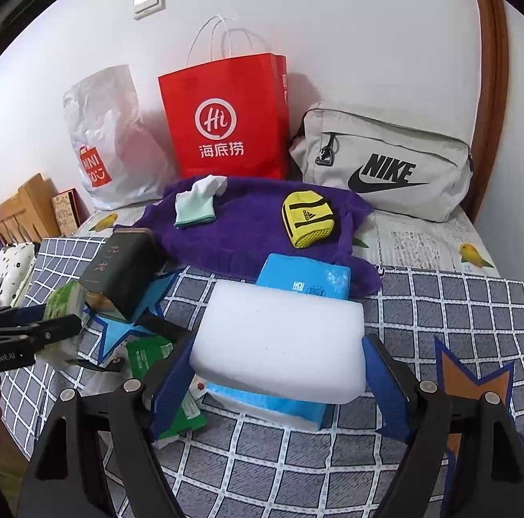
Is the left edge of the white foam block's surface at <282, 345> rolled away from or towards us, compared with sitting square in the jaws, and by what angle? Towards by 4 degrees
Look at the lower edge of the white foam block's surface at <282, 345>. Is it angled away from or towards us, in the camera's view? Towards
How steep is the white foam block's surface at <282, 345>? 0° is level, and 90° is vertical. 9 degrees
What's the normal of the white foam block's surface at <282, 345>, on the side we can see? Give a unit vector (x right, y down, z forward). (0.03, -0.68, -0.74)
